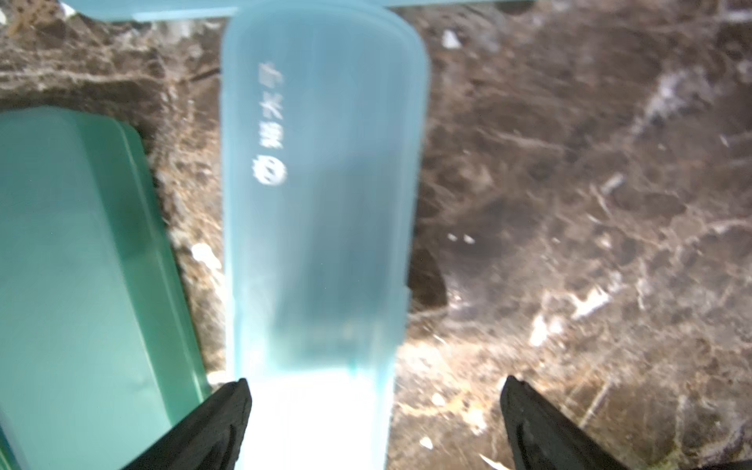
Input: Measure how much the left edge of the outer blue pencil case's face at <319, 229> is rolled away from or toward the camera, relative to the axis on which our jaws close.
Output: 2 deg toward.
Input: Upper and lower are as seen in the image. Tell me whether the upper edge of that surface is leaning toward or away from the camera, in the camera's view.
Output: Toward.
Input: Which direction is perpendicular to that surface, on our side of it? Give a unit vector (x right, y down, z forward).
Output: (0.04, 0.20, -0.98)
